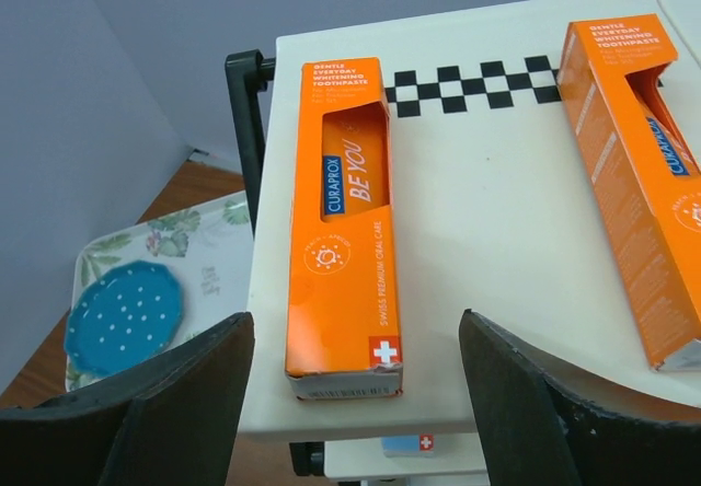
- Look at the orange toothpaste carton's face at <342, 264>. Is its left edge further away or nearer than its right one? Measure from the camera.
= Further away.
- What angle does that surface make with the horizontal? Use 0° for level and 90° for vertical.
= 0 degrees.
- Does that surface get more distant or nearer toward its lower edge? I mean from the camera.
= Nearer.
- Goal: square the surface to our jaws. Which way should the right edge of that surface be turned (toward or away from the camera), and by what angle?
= Turn it 6 degrees away from the camera.
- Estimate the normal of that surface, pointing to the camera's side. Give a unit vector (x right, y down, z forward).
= (-0.13, -0.55, -0.82)
